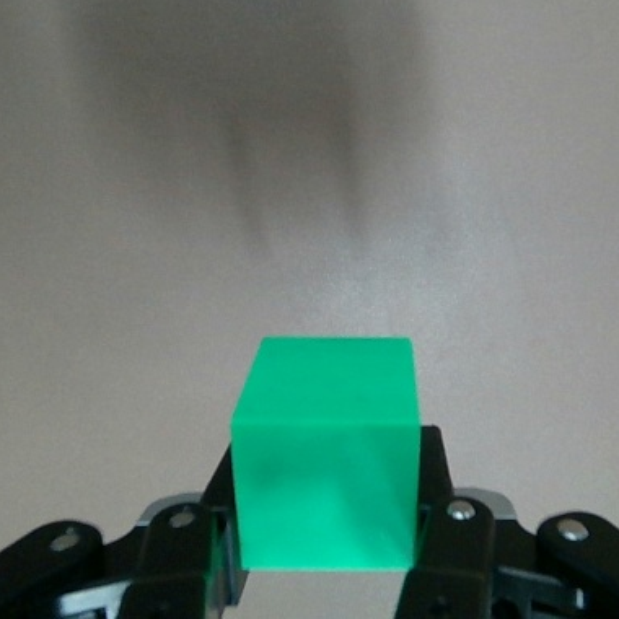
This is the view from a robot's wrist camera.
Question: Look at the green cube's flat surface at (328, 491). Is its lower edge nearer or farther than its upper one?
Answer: farther

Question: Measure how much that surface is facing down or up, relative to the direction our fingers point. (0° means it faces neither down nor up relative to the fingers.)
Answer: down by 2 degrees

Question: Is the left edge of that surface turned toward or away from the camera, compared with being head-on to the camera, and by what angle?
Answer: away from the camera by 7 degrees

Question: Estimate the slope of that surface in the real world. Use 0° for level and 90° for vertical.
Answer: 5 degrees

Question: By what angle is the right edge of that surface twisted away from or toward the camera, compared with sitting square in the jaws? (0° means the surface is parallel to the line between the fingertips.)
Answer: toward the camera by 2 degrees

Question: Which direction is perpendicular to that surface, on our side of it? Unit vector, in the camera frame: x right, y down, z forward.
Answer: [-0.14, 0.27, -0.95]

